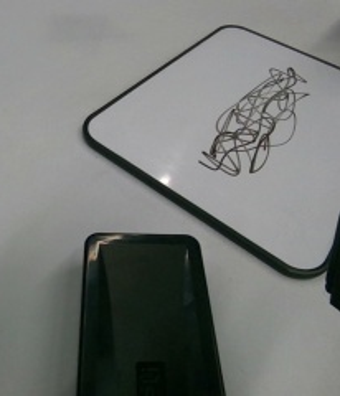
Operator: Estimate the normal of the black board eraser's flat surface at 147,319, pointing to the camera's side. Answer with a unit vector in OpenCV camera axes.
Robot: [0.13, -0.61, -0.78]
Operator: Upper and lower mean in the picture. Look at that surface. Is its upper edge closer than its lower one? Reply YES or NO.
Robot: NO
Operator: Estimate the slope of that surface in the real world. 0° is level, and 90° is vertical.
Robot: 2°
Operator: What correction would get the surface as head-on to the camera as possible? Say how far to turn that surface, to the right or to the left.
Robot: turn it left by 5°
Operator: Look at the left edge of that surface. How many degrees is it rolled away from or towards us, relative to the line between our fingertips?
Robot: towards by 2°
